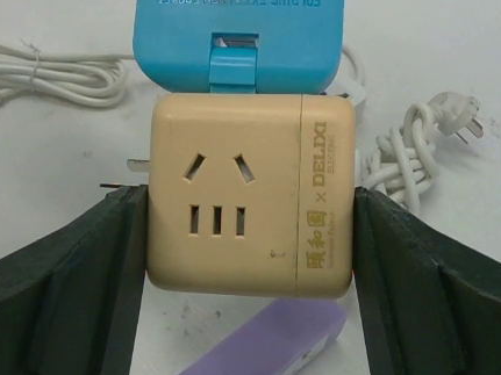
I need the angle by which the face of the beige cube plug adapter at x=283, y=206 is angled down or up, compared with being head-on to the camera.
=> Down by 3°.
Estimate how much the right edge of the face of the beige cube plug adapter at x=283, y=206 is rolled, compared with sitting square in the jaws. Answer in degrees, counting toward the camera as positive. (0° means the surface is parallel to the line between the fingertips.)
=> 5
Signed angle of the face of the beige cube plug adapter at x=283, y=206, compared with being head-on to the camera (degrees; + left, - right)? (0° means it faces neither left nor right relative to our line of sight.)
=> 2
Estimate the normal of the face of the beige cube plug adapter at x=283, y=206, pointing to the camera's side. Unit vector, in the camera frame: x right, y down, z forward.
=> (-0.10, 0.02, -0.99)
